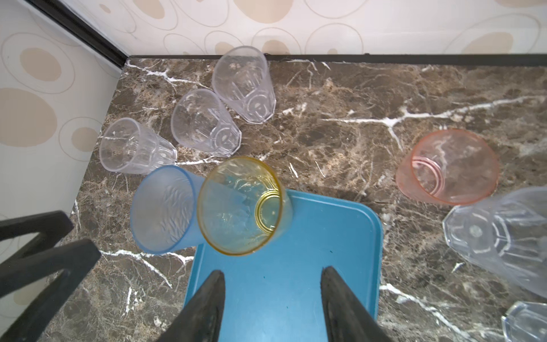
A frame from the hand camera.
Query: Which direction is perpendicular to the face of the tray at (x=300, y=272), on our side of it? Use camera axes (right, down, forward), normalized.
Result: [-0.25, -0.21, -0.95]
